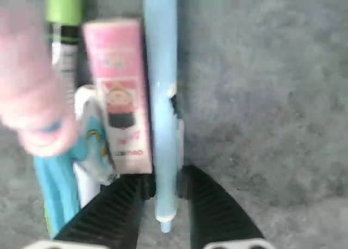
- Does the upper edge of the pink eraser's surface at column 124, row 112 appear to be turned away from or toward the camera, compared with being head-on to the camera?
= Toward the camera.
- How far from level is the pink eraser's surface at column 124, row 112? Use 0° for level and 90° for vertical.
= 8°.
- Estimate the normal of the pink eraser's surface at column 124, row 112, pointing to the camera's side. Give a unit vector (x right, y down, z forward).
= (0.06, 0.50, -0.87)
